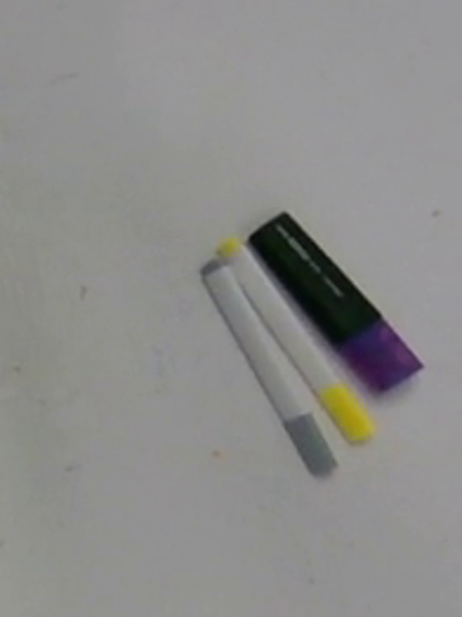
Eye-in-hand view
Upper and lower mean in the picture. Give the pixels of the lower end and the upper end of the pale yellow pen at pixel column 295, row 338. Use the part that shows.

column 367, row 441 and column 226, row 241

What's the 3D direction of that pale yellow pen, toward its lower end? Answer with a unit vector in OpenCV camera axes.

x=0.54, y=0.84, z=0.00

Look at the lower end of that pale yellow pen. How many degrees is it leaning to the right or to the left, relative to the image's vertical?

35° right

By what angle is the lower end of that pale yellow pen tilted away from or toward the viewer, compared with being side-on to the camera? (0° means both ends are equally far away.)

3° away

